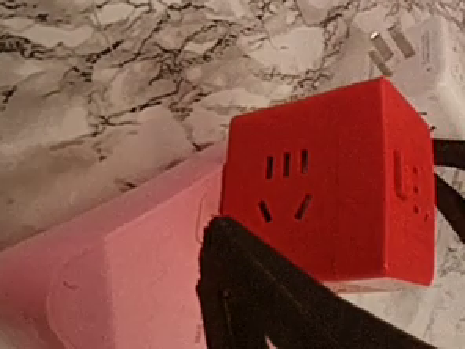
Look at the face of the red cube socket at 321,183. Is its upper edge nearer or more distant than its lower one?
more distant
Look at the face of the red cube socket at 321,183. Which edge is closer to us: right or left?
the right edge
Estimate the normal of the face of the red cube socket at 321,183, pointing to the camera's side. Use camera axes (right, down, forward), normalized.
x=-0.52, y=-0.25, z=-0.81
